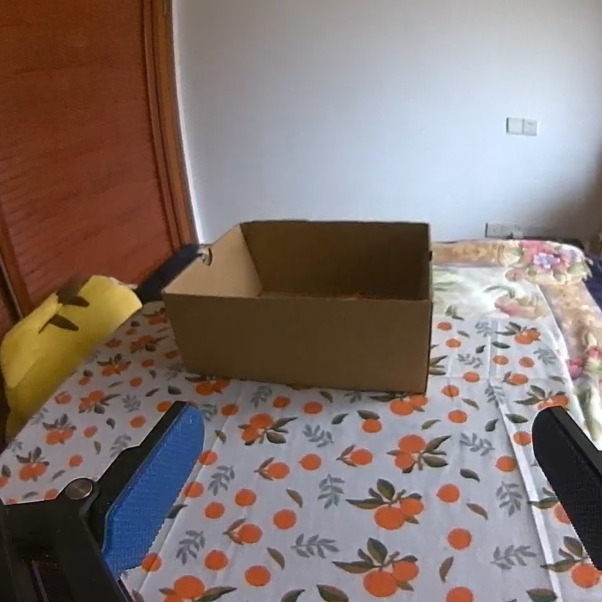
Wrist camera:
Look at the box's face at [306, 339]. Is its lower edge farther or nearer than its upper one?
Farther.
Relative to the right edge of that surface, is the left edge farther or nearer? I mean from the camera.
Farther.
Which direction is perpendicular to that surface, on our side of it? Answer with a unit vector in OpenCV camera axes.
[-0.25, 0.54, -0.81]
